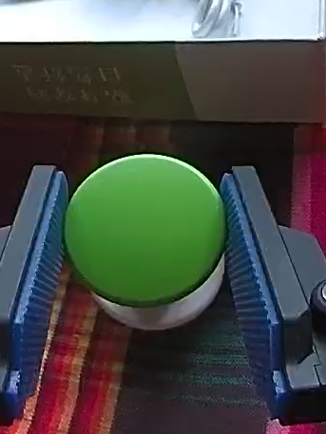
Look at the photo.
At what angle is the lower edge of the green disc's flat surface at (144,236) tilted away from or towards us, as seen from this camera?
towards by 18 deg
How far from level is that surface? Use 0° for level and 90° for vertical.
7 deg
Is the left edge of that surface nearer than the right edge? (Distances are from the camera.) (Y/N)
N
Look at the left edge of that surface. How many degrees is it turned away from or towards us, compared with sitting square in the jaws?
away by 11 deg
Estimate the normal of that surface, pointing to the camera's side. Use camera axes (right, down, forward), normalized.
[-0.14, -0.33, -0.93]
